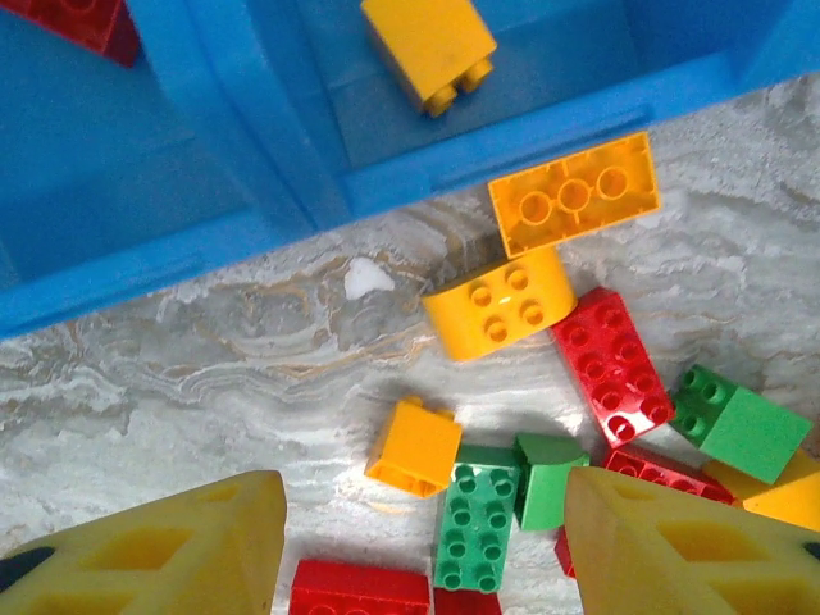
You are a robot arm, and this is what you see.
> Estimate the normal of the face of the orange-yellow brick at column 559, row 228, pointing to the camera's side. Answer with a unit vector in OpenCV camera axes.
x=0.01, y=0.23, z=-0.97
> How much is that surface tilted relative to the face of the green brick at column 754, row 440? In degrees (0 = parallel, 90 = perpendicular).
4 deg.
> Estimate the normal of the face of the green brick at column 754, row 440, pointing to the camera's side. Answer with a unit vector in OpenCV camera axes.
x=0.01, y=0.17, z=-0.99
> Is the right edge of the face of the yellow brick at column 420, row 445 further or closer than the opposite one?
Further.
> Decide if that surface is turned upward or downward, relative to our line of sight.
Up.
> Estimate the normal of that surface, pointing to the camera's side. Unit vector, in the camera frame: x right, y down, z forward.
x=0.24, y=-0.46, z=-0.86
